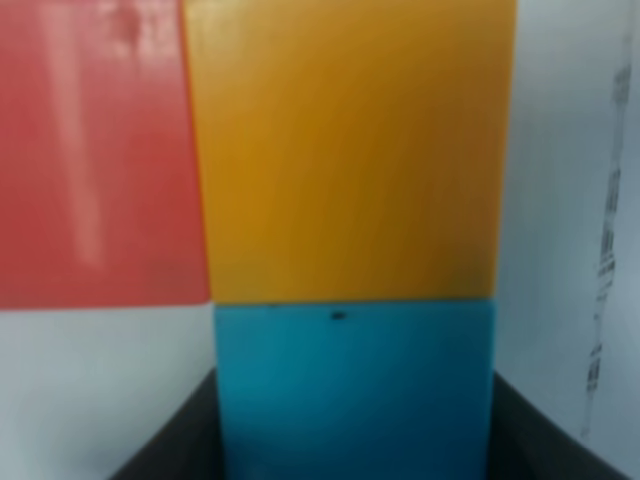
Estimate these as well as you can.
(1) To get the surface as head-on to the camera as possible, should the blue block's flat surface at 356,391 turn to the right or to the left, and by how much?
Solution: turn it 4° to the left
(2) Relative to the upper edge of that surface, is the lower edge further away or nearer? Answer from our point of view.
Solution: further away
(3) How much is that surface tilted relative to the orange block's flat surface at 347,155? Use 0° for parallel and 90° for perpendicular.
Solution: 2°
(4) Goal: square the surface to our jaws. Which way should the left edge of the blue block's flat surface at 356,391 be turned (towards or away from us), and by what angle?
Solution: turn it 2° towards us
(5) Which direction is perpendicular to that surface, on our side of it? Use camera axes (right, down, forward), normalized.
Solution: (0.00, 0.29, -0.96)
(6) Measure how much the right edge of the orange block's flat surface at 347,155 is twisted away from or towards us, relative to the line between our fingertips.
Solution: 1° towards us
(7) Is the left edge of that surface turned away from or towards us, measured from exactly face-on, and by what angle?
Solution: 4° towards us
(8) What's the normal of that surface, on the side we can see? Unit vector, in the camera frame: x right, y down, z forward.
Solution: (0.02, 0.27, -0.96)
